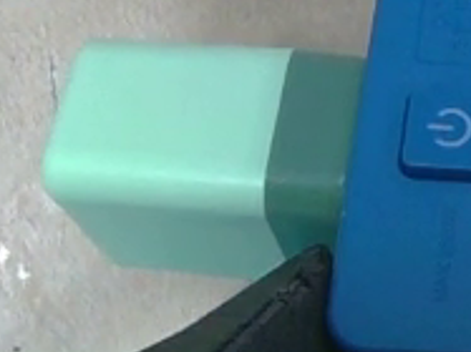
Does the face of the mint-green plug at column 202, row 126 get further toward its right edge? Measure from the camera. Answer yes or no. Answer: no
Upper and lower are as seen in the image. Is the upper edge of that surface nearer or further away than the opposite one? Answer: further away
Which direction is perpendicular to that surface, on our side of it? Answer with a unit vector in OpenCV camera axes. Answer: [-0.29, -0.37, -0.88]
